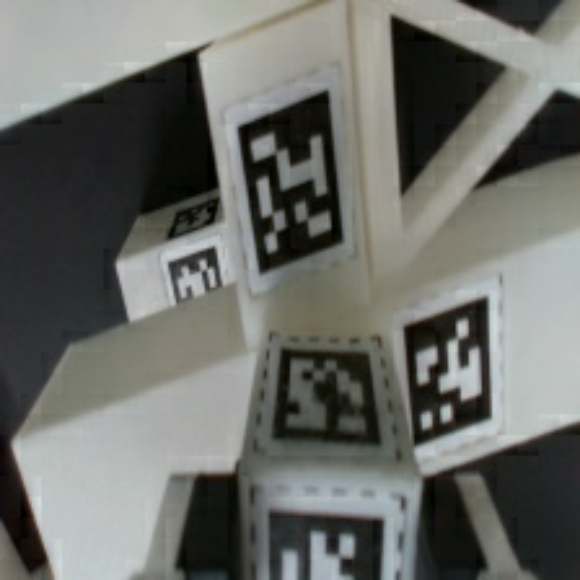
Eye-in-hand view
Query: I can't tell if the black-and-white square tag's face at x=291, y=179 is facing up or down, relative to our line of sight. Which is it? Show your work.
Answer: Normal (right, down, forward): x=0.03, y=0.38, z=-0.92
Result: down
